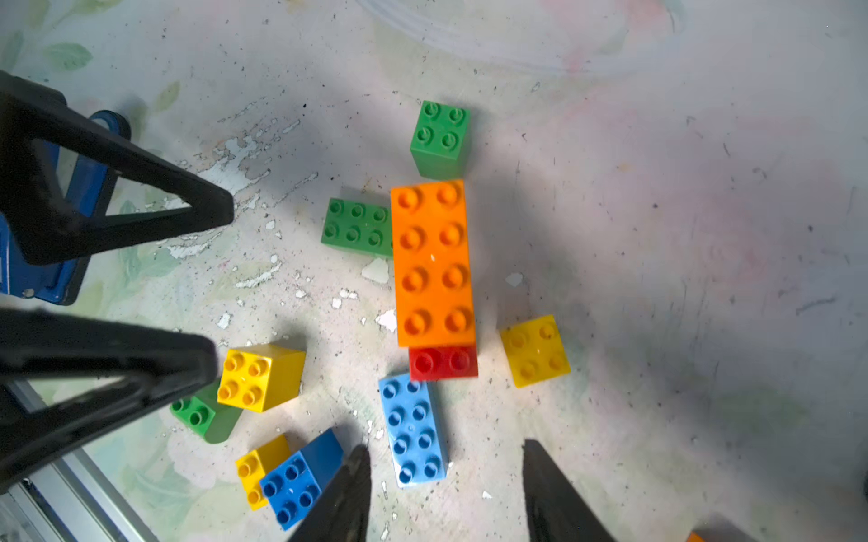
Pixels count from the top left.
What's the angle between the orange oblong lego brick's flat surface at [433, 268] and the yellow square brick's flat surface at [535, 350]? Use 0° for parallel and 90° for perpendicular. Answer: 2 degrees.
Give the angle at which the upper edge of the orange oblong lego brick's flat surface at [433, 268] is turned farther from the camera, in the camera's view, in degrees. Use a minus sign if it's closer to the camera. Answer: 8
